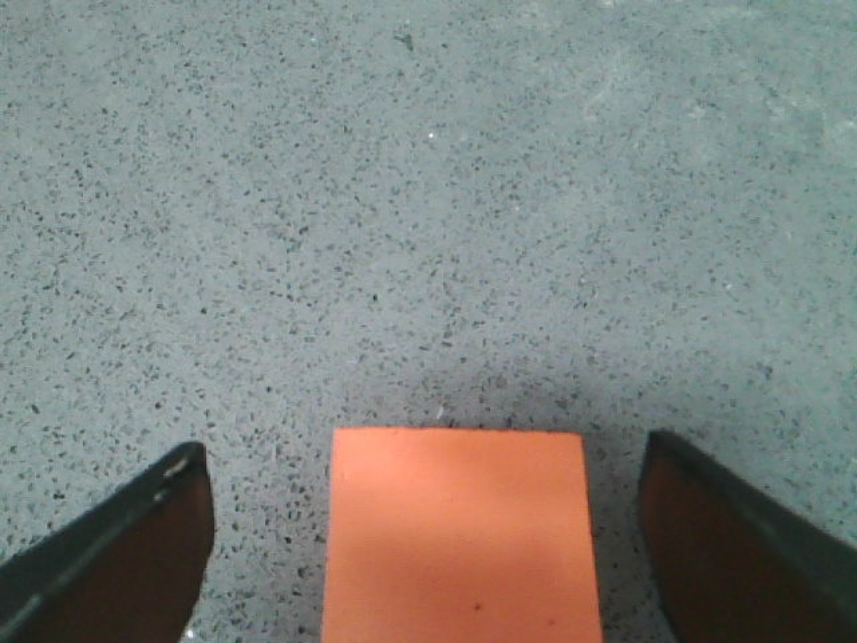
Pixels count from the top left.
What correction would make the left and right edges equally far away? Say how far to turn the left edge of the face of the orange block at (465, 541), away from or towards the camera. Turn it 8° away from the camera
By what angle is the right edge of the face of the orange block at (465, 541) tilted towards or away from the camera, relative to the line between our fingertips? 6° away from the camera
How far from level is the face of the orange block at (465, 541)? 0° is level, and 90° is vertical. 1°
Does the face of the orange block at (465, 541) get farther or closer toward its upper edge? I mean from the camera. Farther
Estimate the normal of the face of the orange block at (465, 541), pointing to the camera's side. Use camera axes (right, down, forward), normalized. [0.08, -0.45, -0.89]
